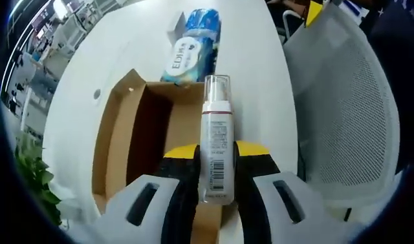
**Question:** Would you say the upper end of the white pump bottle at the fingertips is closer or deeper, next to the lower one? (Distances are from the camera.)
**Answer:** Deeper.

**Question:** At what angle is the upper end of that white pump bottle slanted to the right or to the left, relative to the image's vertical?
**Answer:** 1° left.

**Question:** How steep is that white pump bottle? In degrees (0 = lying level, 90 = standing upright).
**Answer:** 3°.

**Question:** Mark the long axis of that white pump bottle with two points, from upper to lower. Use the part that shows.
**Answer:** (216, 75) and (217, 205)

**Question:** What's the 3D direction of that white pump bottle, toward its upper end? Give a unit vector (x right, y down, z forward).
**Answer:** [0.02, -0.95, 0.31]

